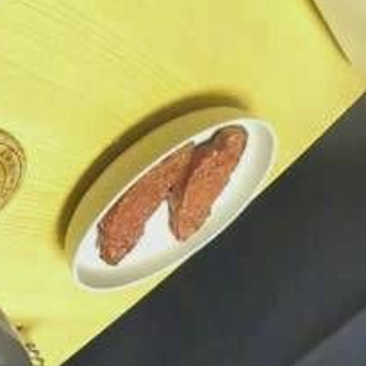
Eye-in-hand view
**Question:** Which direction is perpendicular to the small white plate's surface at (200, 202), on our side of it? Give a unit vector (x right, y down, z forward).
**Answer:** (0.64, 0.64, -0.43)

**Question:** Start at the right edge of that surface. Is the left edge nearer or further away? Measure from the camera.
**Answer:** Nearer

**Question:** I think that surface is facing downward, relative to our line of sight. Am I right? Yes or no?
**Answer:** Yes

